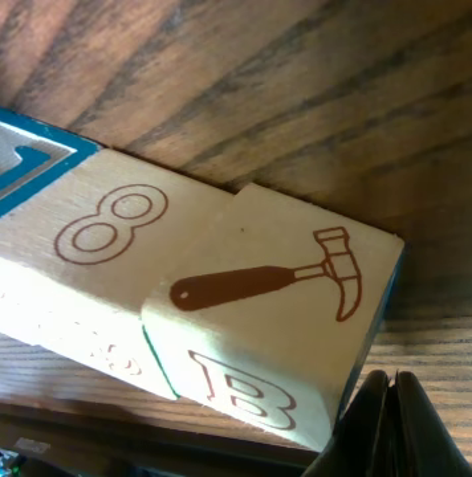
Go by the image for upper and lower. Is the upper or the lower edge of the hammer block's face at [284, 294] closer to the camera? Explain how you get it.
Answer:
Normal (right, down, forward): x=-0.17, y=-0.58, z=-0.80
Result: the lower edge
